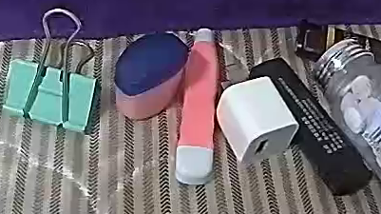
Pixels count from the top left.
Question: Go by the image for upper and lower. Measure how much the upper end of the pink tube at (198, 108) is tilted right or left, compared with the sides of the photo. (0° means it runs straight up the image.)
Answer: right by 5 degrees

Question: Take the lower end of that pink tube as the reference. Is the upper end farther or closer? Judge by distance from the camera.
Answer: farther

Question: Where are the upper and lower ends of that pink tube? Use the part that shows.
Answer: (205, 31) and (191, 185)

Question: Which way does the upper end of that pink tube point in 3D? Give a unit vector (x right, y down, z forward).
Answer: (0.08, -0.80, 0.59)

